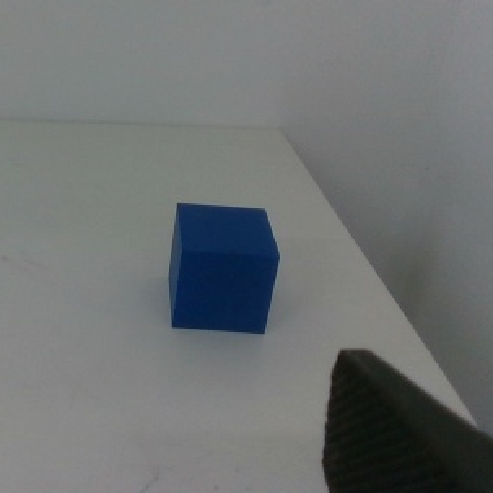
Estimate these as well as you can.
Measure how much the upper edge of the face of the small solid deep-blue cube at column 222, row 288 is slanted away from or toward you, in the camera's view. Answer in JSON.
{"direction": "toward", "degrees": 38}
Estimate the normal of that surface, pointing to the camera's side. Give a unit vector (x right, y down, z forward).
[0.11, 0.57, -0.82]
